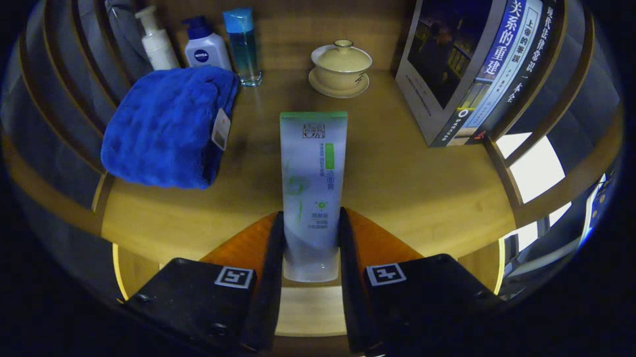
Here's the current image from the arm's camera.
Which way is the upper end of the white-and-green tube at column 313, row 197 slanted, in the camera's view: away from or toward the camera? Toward
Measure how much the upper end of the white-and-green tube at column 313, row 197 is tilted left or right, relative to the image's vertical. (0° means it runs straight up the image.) 2 degrees right
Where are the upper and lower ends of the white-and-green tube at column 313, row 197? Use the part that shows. column 316, row 111 and column 309, row 282
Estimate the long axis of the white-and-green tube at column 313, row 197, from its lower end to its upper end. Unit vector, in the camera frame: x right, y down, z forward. (0.03, -0.99, -0.15)
